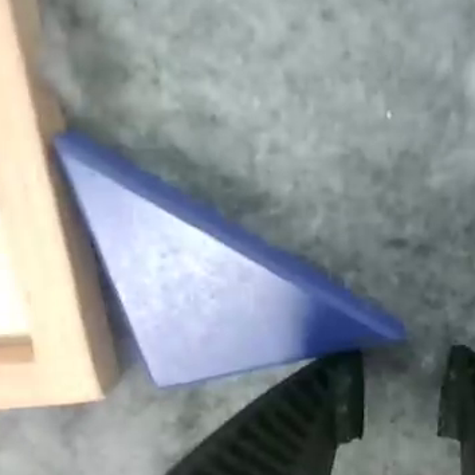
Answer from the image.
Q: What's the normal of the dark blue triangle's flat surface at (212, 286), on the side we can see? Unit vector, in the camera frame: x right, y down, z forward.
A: [-0.22, 0.22, -0.95]
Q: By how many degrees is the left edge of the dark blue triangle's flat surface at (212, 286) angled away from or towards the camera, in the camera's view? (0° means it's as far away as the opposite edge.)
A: Away from the camera by 15 degrees.
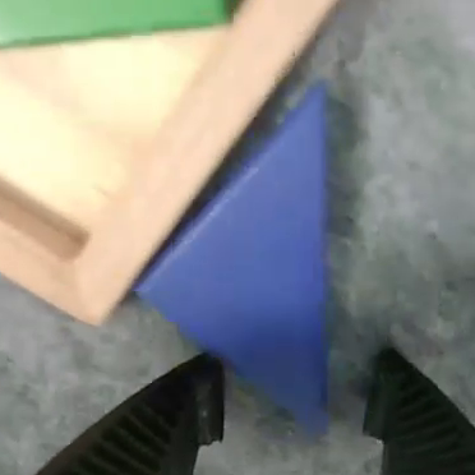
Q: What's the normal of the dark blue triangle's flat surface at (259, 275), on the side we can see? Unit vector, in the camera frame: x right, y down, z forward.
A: [-0.06, 0.38, -0.92]
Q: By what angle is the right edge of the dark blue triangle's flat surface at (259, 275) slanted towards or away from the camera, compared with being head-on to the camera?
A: Towards the camera by 2 degrees.
